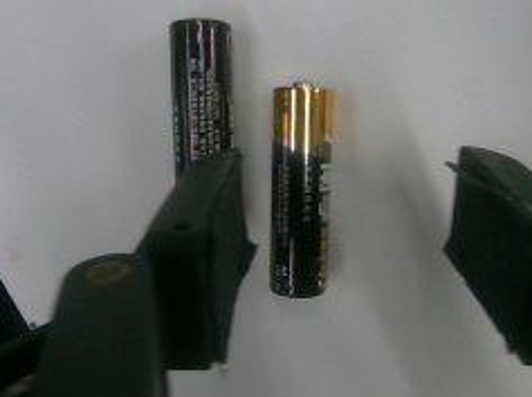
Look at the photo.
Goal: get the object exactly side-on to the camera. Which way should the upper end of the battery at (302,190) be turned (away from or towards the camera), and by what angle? turn it away from the camera by 8 deg
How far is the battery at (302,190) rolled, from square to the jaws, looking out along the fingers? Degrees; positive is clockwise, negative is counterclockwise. 3
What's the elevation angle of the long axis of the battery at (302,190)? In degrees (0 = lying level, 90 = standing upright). 1 deg
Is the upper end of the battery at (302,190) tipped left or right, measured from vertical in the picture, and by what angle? right by 3 deg
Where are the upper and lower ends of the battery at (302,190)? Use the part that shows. (307,82) and (296,297)
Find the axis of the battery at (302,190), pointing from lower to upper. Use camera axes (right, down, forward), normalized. x=0.04, y=-0.99, z=-0.15
